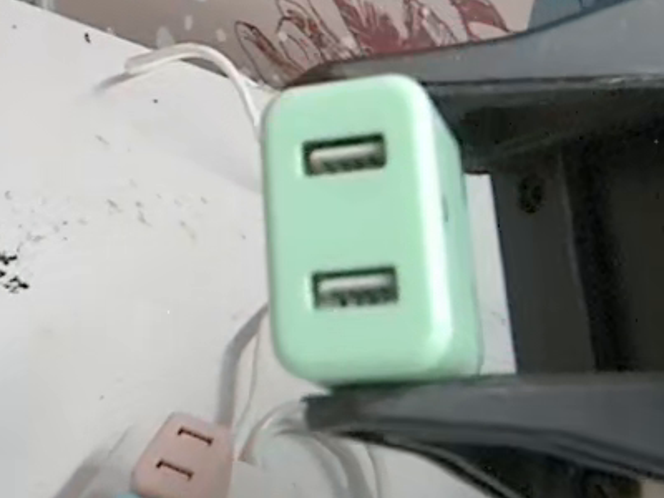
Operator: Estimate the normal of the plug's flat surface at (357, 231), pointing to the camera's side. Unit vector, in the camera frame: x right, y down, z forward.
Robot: [-0.19, -0.09, -0.98]
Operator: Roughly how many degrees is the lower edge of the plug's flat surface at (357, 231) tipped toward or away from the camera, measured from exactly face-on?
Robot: Toward the camera by 6°.
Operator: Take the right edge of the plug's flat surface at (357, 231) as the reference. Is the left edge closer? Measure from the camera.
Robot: Nope.
